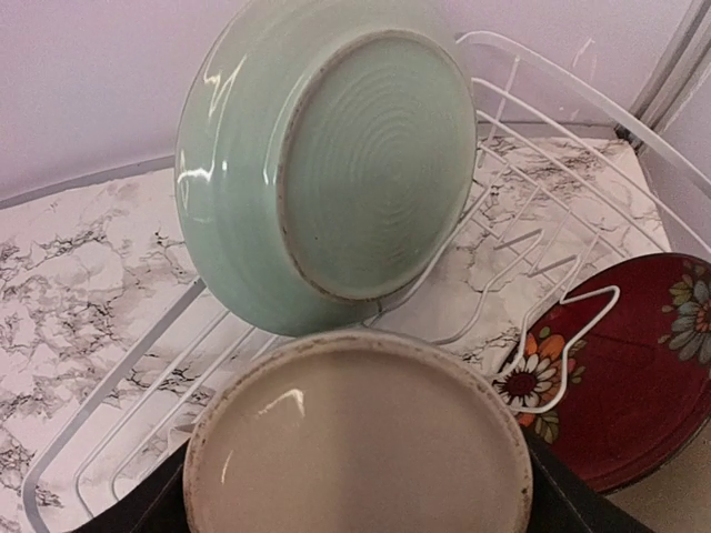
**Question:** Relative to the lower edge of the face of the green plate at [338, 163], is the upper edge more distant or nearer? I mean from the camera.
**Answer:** nearer

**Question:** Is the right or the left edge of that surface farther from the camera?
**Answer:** right

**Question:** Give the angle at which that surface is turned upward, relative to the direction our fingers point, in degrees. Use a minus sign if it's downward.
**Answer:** -12

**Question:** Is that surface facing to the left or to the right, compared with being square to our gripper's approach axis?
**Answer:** right

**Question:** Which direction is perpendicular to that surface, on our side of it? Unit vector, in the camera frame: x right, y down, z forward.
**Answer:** x=0.66, y=0.47, z=-0.59

